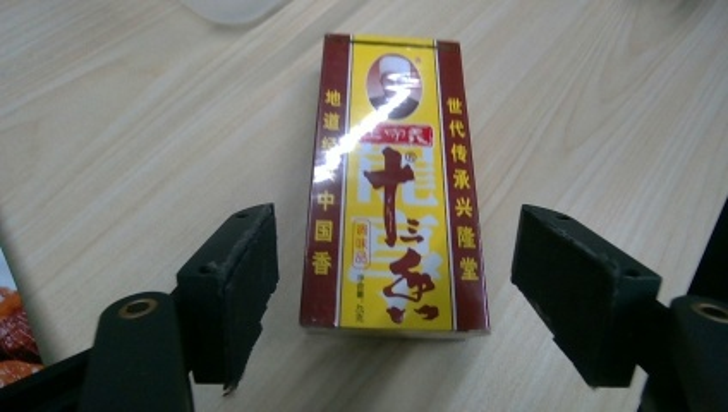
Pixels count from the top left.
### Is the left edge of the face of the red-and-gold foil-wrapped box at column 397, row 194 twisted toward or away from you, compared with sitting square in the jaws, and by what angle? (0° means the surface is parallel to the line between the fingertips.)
toward by 3°

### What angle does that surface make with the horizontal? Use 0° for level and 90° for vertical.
1°

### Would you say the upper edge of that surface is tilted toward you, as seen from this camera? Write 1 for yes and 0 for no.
0

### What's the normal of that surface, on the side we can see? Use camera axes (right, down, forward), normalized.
(0.05, -0.38, -0.92)

